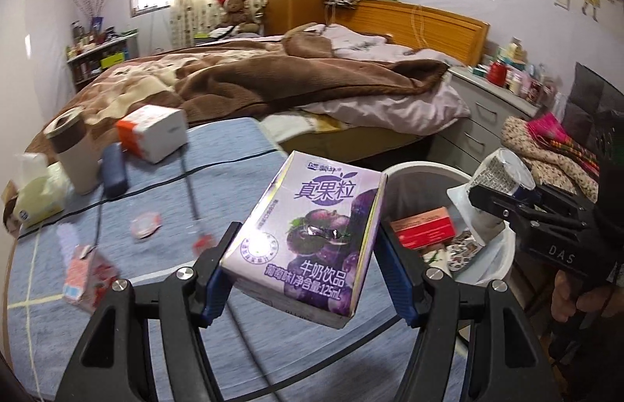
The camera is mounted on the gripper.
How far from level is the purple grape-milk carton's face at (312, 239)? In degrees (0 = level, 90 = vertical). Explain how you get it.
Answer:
Normal (right, down, forward): [-0.06, -0.61, -0.79]
Up: [0.04, -0.70, -0.72]
Result: 9°.
